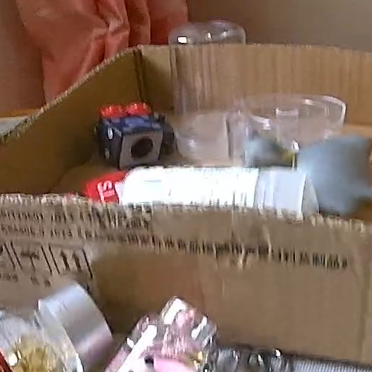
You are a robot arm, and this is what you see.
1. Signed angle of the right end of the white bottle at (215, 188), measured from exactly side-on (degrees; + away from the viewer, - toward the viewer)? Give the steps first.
Ends: right (317, 193); left (113, 185)
Axis, left to right (right, down, forward): (0.93, 0.04, -0.38)
Result: -20
